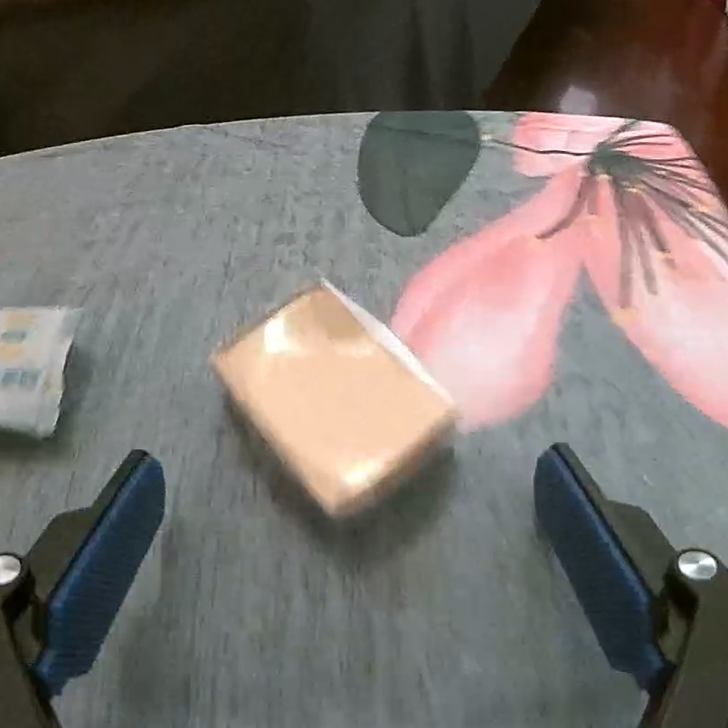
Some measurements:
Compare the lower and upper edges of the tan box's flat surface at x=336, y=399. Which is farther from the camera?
upper
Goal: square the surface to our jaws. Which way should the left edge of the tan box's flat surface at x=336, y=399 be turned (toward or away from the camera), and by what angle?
turn it 6° toward the camera
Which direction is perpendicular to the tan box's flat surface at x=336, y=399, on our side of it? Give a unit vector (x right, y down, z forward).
[-0.09, -0.54, -0.84]
